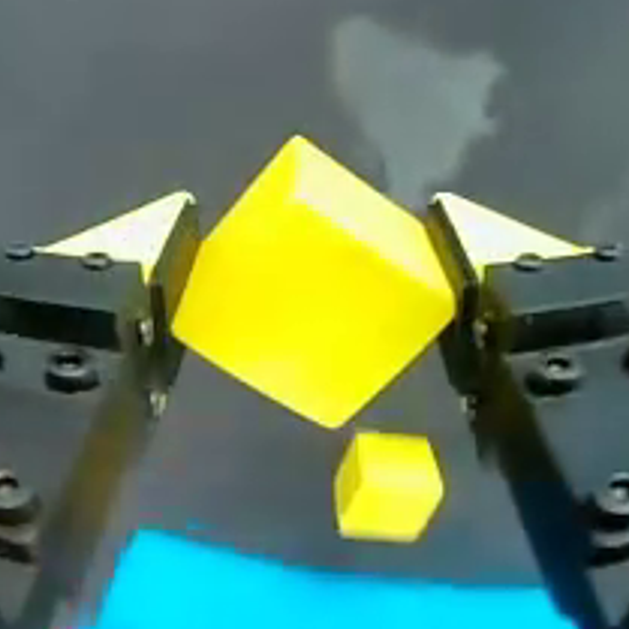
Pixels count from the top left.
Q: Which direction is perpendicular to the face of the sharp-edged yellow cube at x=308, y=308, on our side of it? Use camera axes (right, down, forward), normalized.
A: [-0.17, 0.56, -0.81]
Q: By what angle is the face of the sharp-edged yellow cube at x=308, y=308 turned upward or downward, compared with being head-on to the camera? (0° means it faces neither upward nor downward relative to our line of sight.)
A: Downward by 34°
